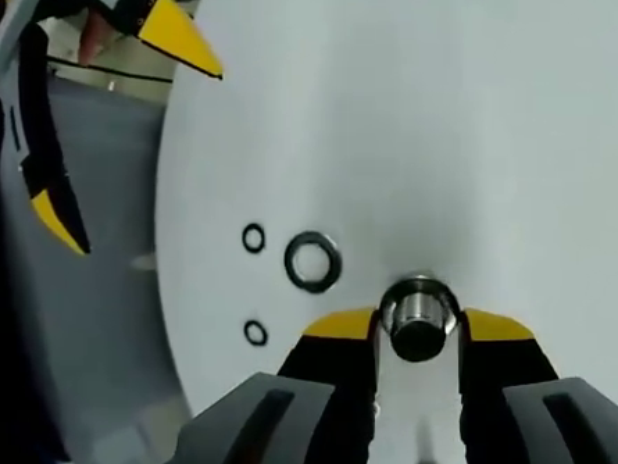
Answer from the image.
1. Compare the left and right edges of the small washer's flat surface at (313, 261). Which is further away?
the left edge
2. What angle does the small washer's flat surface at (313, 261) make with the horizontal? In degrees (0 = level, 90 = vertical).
0 degrees
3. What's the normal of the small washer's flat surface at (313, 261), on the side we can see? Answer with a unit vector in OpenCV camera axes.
[-0.38, 0.02, -0.92]
